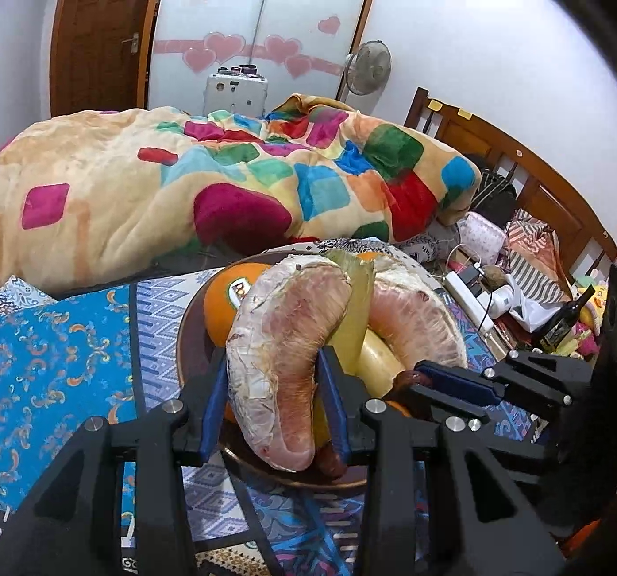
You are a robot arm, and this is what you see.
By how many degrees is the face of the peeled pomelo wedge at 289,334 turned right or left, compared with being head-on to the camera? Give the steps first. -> Normal (right, down, forward): [0.58, -0.12, -0.80]
Result: 32 degrees right
